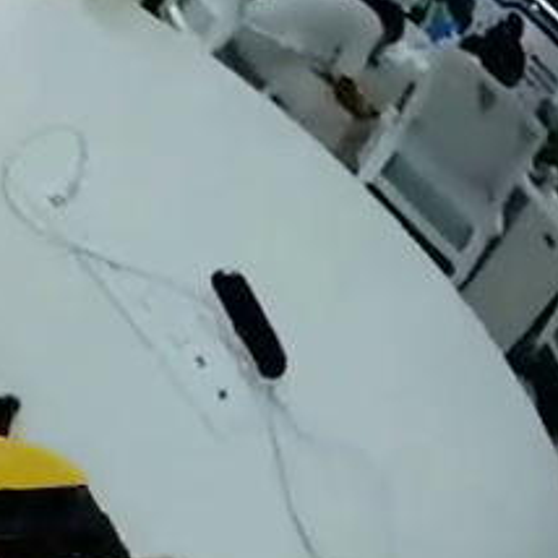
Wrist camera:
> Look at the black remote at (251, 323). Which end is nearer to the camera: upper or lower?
Lower
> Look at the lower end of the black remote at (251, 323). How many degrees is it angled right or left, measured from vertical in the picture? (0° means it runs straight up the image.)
Right by 28 degrees
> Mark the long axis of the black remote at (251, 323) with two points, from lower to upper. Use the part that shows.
(279, 377) and (221, 269)
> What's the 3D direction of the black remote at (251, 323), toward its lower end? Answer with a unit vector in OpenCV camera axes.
[0.54, 0.77, -0.35]
